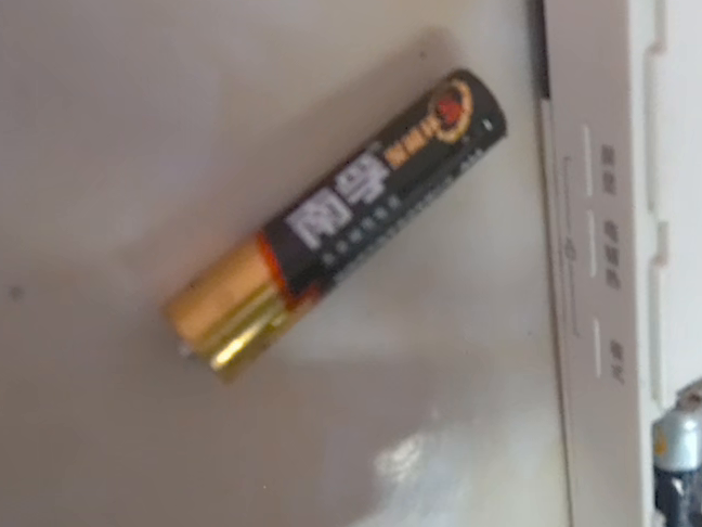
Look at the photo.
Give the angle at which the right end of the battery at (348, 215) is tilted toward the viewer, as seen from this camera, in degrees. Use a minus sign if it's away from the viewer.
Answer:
-9
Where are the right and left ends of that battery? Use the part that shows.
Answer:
(489, 90) and (189, 355)
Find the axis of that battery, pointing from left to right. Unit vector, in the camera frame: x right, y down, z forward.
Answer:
[0.74, -0.67, 0.11]
